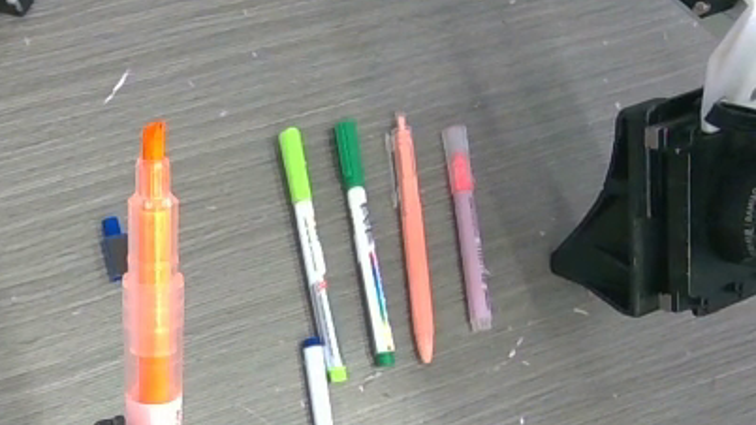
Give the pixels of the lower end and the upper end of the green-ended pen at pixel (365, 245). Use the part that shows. (387, 366) and (342, 121)
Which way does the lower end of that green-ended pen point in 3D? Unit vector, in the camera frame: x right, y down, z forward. [0.20, 0.94, -0.27]
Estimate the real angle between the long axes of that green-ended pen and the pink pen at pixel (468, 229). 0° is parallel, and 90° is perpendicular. 4°
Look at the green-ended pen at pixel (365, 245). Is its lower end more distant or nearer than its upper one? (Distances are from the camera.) nearer
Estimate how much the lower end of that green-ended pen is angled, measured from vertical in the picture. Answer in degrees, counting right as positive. 10
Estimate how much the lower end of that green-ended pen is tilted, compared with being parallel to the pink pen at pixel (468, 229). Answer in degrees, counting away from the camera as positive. 2
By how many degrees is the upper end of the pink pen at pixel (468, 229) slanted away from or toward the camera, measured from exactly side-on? 16° away from the camera
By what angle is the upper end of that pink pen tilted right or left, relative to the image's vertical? 8° left
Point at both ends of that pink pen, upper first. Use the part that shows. (453, 126) and (481, 331)
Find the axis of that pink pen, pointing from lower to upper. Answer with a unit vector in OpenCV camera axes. [-0.13, -0.94, 0.30]
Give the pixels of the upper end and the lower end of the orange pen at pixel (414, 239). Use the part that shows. (399, 113) and (428, 362)
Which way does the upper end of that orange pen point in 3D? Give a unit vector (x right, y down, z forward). [-0.12, -0.94, 0.32]
